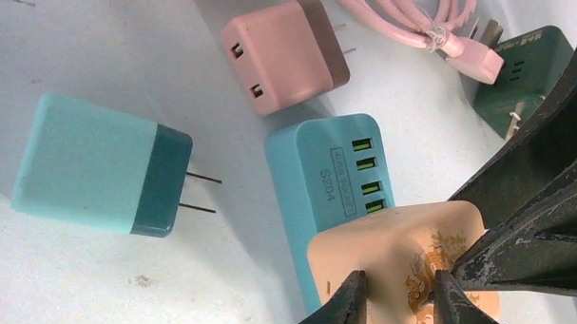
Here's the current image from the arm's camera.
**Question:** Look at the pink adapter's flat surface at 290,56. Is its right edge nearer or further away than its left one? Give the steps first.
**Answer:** Normal (right, down, forward): (0.34, -0.06, -0.94)
Result: further away

